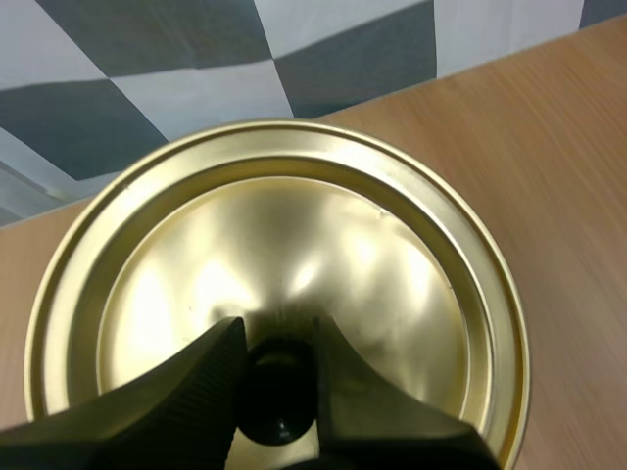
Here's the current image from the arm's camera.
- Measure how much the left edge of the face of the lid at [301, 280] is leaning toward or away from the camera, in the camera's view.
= Away by 3°
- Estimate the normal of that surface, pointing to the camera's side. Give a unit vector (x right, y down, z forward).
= [-0.03, -0.09, -1.00]
